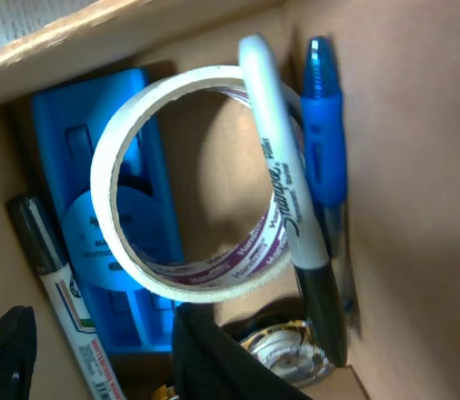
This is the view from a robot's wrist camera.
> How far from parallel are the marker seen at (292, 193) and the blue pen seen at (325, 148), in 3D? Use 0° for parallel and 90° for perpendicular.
9°.
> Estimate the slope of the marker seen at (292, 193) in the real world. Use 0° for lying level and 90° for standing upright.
6°.
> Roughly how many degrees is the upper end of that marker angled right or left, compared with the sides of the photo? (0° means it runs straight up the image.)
15° left.
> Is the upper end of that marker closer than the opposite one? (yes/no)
Yes.
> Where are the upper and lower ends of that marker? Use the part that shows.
(248, 36) and (338, 366)
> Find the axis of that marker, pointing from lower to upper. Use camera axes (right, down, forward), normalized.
x=-0.27, y=-0.86, z=-0.43
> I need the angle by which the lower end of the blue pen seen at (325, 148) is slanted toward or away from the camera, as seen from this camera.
30° away from the camera.
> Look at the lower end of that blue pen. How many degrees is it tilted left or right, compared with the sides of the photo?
4° right.
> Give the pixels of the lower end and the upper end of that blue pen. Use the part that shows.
(332, 256) and (317, 36)
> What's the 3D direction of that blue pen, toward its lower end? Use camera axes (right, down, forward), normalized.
x=0.17, y=0.81, z=0.55
